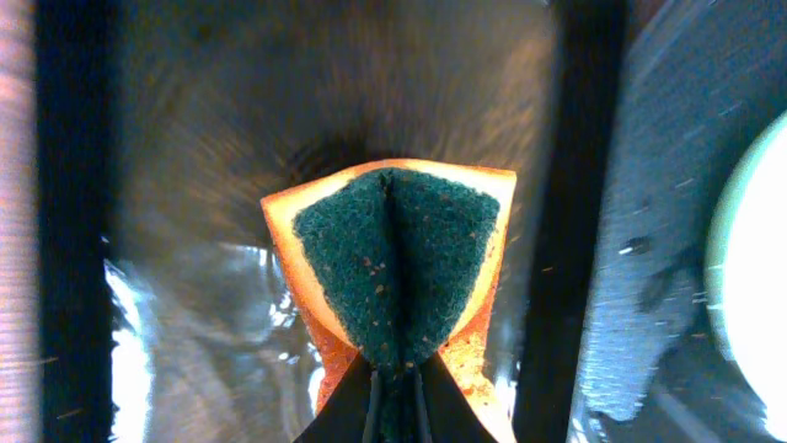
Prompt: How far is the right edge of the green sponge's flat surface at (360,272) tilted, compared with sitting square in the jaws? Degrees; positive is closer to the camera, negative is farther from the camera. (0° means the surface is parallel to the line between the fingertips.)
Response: 0

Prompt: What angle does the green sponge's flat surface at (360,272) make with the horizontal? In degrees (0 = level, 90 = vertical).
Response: 31 degrees

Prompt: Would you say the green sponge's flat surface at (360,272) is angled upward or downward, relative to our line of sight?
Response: upward

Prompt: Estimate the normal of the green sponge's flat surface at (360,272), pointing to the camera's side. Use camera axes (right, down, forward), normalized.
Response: [0.00, -0.38, -0.93]

